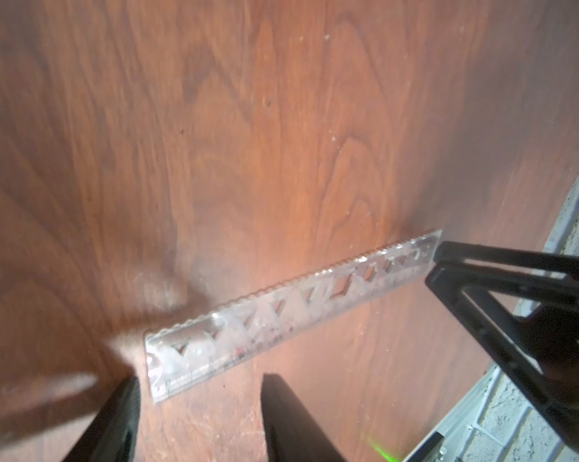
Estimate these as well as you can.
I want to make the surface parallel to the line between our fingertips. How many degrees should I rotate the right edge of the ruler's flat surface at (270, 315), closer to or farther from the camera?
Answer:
Turn it 27° closer to the camera.
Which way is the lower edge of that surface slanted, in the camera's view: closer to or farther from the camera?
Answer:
Farther.
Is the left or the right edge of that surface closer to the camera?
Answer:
Left.
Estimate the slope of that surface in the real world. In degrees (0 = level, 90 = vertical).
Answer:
0°.
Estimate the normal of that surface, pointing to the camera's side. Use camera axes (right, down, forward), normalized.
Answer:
x=0.70, y=0.30, z=-0.65
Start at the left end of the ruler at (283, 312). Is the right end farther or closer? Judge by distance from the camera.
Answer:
Farther.
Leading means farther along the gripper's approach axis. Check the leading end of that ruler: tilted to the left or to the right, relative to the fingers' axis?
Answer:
Right.
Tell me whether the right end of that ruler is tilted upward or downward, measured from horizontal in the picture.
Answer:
Up.
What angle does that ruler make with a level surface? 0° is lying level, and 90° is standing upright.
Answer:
0°.
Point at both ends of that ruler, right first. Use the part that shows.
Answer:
(447, 239) and (146, 373)
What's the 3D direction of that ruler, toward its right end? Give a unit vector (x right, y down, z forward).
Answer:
x=0.71, y=-0.19, z=0.67
